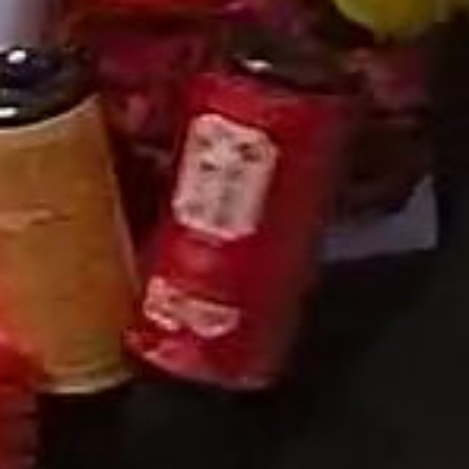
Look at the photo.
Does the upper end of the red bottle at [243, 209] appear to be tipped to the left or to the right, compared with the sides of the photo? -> right
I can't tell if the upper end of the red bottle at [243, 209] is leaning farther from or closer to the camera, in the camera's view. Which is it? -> closer
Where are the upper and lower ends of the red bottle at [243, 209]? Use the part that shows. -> [287, 31] and [199, 385]
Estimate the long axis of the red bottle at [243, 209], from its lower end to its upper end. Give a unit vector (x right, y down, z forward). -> [0.23, -0.94, -0.24]
